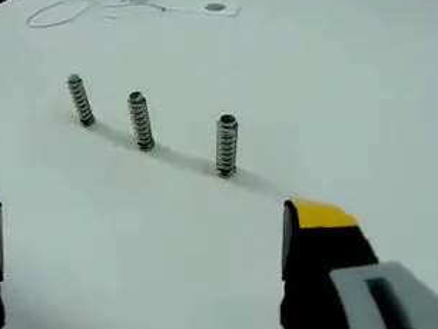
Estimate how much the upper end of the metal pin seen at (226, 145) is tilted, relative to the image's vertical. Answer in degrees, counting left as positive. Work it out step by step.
Ends: upper (226, 115); lower (225, 176)
Result: -1
